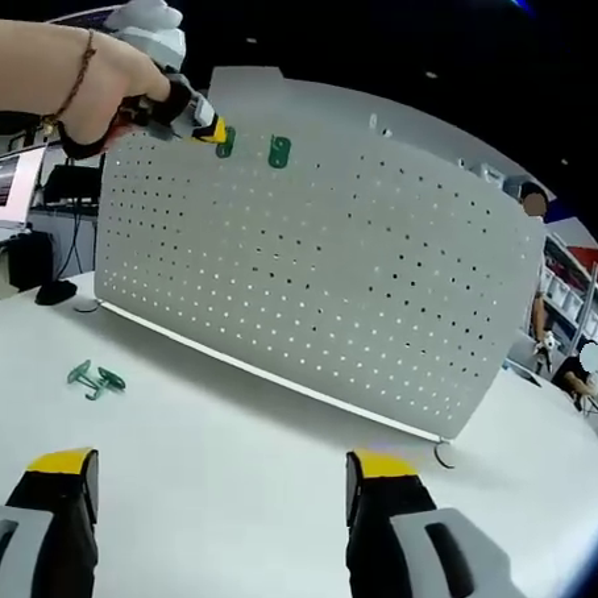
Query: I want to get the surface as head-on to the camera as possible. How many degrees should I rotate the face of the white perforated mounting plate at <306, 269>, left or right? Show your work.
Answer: Normal (right, down, forward): x=-0.18, y=0.24, z=-0.95
Result: Turn it right by 9 deg
